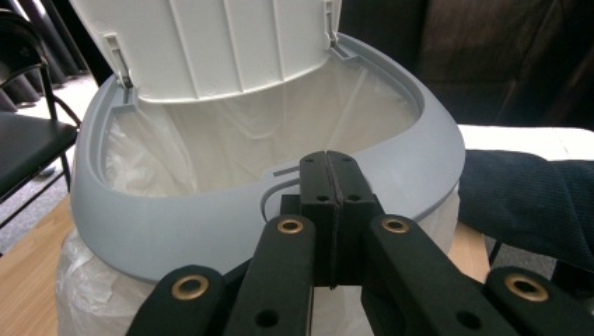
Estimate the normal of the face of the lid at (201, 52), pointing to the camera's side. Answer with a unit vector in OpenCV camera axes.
(0.36, 0.50, -0.78)
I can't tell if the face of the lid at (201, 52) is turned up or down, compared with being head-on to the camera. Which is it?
down
